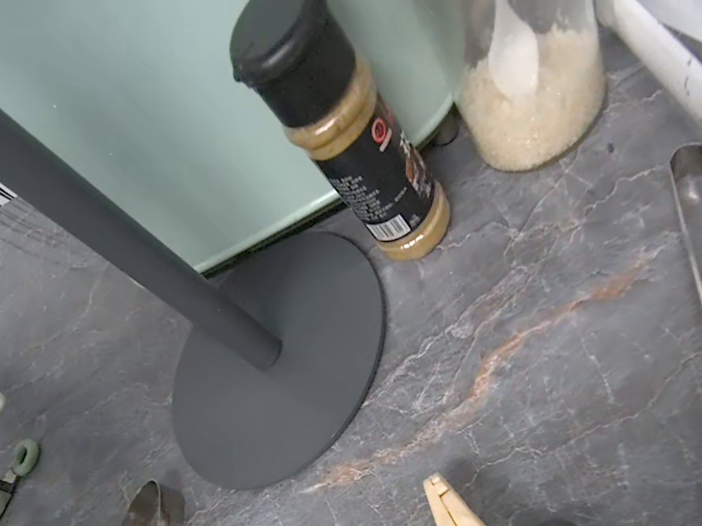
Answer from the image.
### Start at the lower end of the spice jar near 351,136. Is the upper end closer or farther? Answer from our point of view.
closer

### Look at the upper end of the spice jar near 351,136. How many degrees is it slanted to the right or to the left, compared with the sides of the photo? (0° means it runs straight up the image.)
37° left

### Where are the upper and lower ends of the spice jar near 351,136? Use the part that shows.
249,1 and 434,247

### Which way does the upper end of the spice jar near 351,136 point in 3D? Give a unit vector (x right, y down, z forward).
x=-0.58, y=-0.51, z=-0.63

